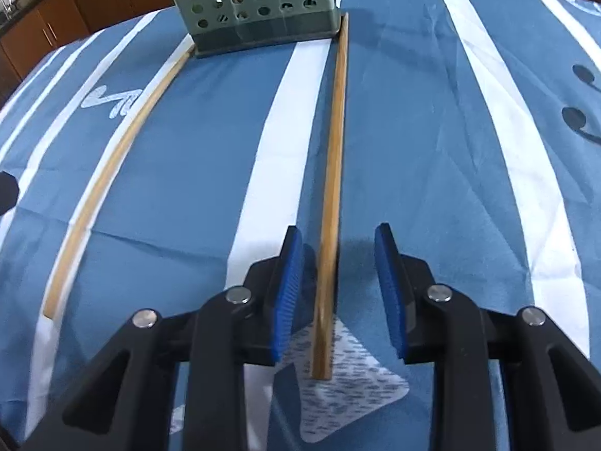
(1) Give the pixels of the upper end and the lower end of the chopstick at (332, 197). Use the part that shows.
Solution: (345, 13) and (320, 379)
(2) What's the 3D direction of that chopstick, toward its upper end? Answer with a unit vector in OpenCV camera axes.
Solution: x=0.11, y=-0.89, z=0.44
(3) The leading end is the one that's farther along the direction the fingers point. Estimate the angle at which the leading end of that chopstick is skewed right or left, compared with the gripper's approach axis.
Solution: Right by 3 degrees
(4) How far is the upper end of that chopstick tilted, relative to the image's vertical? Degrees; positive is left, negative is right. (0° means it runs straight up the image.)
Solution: -4
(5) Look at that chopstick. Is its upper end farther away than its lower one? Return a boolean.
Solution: True
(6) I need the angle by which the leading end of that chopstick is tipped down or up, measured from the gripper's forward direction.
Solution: Up by 36 degrees
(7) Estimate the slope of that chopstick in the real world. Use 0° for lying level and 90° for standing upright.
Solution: 0 degrees
